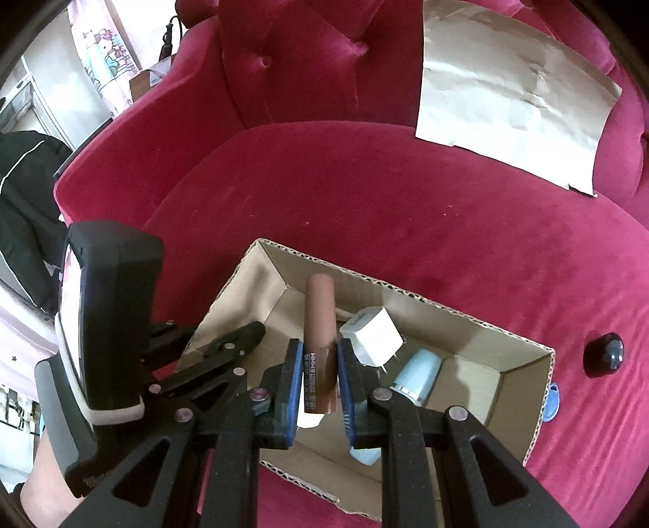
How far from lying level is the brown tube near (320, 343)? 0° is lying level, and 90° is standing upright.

1 deg

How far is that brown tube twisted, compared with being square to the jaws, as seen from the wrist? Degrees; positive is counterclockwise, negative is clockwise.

2

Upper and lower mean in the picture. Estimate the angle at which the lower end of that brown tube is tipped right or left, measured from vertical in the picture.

1 deg right

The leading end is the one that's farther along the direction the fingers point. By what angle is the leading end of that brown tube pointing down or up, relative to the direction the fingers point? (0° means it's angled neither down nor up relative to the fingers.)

47 deg up

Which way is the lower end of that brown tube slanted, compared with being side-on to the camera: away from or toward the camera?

toward the camera

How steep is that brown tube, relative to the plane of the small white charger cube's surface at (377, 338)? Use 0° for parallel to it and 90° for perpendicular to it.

18 deg

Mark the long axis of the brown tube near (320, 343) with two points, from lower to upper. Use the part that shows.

(322, 413) and (319, 273)

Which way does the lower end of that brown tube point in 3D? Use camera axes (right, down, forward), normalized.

[0.03, 0.85, -0.53]

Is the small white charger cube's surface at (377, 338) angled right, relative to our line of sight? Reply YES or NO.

YES

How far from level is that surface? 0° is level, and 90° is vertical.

33 deg

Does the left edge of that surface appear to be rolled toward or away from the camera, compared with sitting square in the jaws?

toward the camera

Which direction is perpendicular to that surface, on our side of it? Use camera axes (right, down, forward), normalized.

[0.26, -0.22, -0.94]

